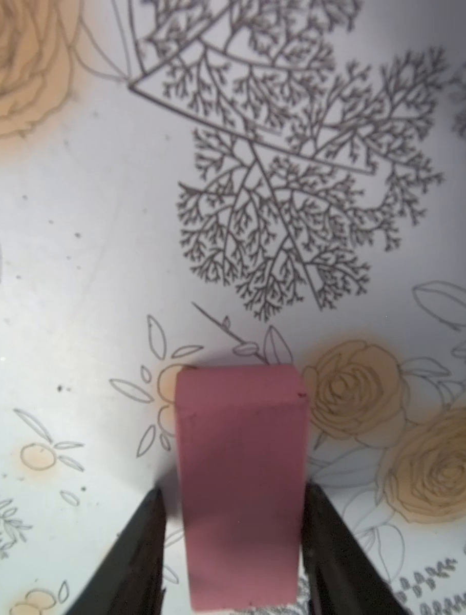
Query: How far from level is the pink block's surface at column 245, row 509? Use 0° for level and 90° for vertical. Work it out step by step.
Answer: Normal (right, down, forward): [0.07, 0.34, -0.94]
Up: [0.07, 0.35, -0.94]
Result: 1 deg.
